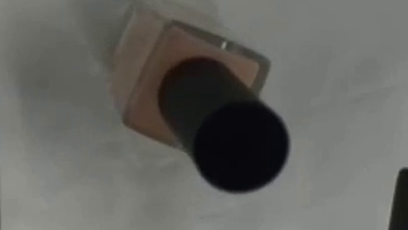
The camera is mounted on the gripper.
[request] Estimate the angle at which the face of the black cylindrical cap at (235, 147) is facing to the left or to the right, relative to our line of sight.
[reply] to the right by 10 degrees
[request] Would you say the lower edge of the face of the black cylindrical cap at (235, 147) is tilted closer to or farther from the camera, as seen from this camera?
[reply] farther from the camera
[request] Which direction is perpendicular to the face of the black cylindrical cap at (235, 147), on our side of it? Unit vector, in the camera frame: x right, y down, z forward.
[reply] x=0.12, y=0.12, z=-0.98
